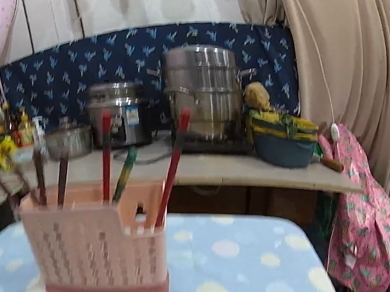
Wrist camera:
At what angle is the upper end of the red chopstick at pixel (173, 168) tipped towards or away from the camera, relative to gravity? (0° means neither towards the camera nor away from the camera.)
11 degrees towards
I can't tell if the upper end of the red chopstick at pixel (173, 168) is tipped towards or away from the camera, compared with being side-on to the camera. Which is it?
Towards
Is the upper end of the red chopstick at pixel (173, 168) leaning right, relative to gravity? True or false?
True
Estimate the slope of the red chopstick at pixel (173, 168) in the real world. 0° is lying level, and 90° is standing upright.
71 degrees
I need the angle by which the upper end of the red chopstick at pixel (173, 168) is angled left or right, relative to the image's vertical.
14 degrees right
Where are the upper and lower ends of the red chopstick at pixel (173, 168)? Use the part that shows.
(186, 108) and (157, 228)
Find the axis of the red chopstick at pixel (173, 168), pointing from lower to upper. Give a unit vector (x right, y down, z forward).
[0.26, -0.90, -0.36]
